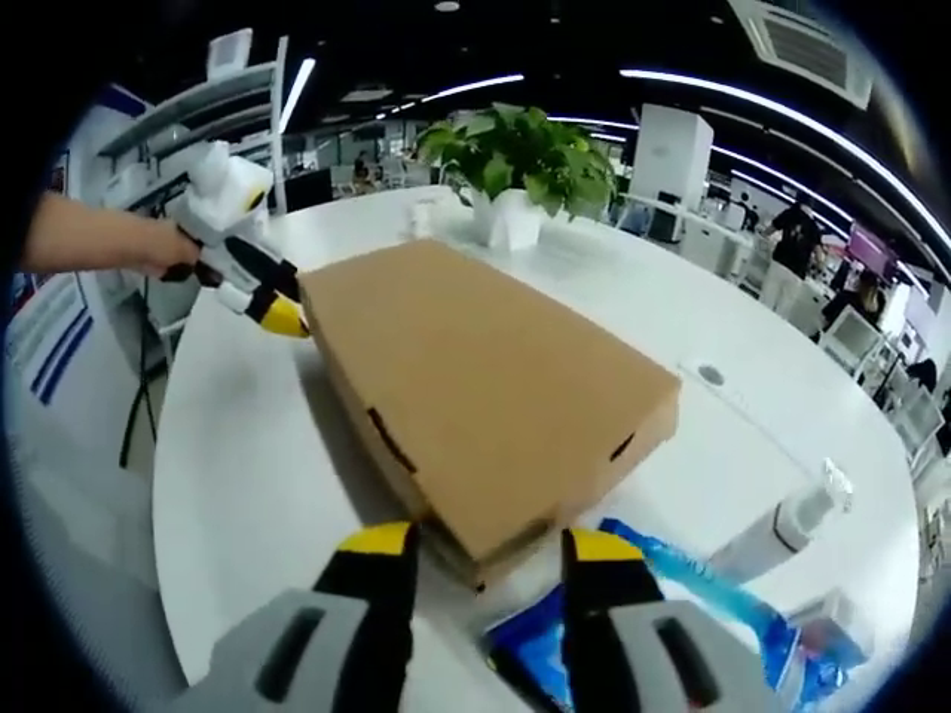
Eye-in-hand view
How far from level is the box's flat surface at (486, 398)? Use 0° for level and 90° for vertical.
2 degrees
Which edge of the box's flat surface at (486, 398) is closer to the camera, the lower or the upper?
Lower
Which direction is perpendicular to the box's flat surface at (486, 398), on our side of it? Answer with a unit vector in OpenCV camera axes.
(0.00, -0.78, -0.62)
